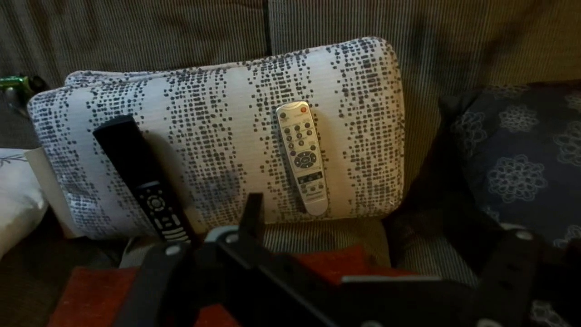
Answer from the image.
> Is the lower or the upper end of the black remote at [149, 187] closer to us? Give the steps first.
Ends: upper [109, 120]; lower [186, 250]
Axis, lower to upper (right, down, forward): [-0.32, -0.86, -0.39]
Result: Upper
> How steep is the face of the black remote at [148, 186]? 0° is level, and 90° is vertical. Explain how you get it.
Normal (right, down, forward): [-0.02, 0.42, -0.91]
Up: [-0.07, 0.36, -0.93]
Result: 4°
